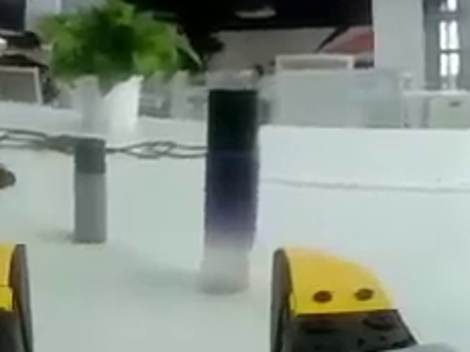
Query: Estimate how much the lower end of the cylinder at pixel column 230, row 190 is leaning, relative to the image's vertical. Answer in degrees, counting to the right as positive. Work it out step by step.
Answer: Ends: lower column 226, row 291; upper column 233, row 88
Result: -2
